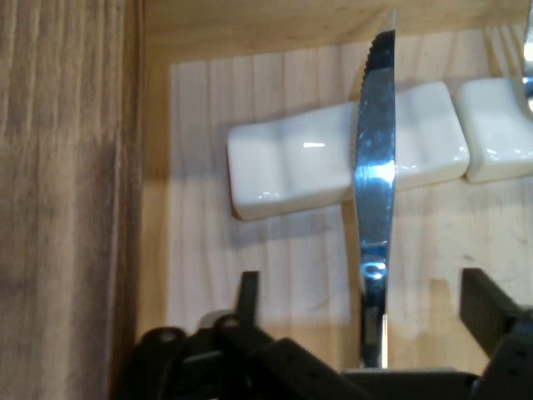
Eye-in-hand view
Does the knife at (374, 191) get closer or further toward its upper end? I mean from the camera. further
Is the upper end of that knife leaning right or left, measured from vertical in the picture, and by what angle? right by 1°
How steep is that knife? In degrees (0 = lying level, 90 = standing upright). 6°
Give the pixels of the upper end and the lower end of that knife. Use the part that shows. (378, 13) and (372, 367)
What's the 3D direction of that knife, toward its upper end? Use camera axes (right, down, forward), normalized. (0.04, -0.99, 0.11)
